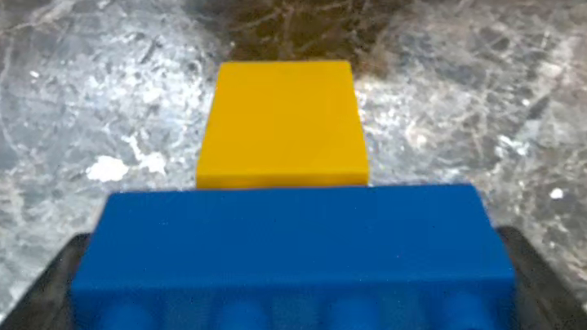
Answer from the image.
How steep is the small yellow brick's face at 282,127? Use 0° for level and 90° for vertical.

86 degrees

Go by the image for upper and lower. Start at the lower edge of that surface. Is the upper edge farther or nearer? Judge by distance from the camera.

farther

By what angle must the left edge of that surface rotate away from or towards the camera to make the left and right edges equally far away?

turn it towards the camera by 2 degrees

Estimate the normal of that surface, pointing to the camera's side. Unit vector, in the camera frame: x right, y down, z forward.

(-0.01, -0.75, -0.66)

